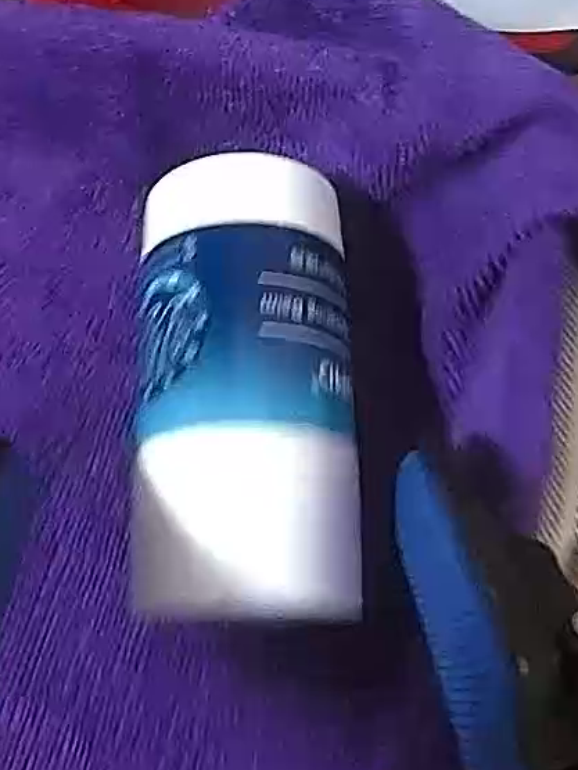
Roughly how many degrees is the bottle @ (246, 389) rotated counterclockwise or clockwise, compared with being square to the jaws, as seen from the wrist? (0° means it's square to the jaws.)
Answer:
2 degrees CCW
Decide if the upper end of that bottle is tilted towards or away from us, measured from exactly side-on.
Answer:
away
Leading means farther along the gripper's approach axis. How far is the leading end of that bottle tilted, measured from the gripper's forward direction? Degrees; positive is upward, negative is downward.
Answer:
47
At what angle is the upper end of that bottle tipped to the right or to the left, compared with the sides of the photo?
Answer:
2 degrees left
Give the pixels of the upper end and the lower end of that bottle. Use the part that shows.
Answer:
(237, 151) and (253, 625)
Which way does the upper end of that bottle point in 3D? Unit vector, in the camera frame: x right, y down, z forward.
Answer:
[-0.05, -0.95, 0.31]
